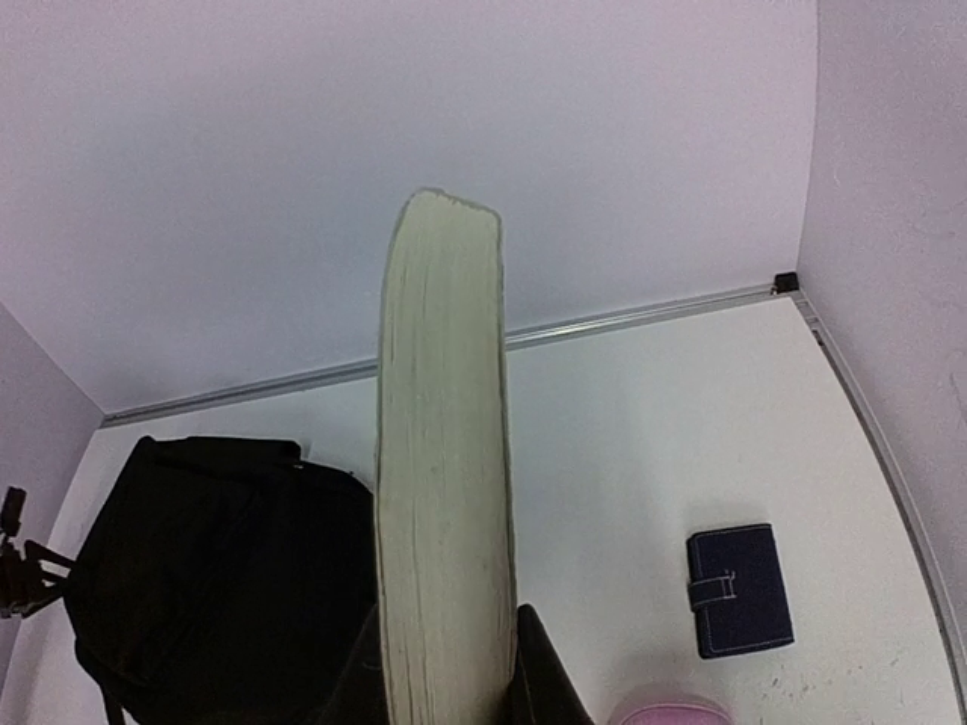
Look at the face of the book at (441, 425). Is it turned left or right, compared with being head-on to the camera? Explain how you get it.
Normal (right, down, forward): [0.36, -0.30, -0.88]
Result: right
